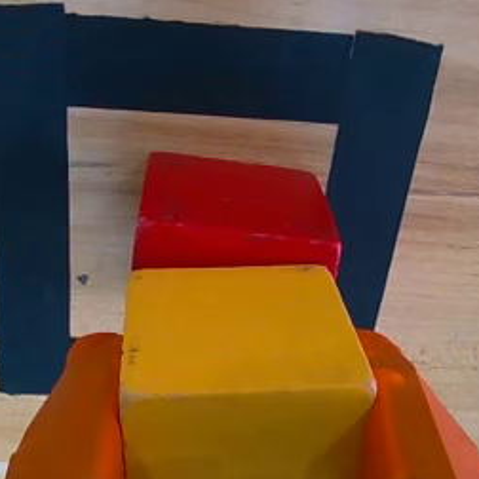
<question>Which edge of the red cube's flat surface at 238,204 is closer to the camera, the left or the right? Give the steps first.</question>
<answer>Normal (right, down, forward): [0.14, -0.91, -0.39]
Result: left</answer>
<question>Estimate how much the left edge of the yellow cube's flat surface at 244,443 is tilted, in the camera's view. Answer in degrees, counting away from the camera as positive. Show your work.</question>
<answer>Normal (right, down, forward): [0.07, 0.43, -0.90]
Result: -6</answer>
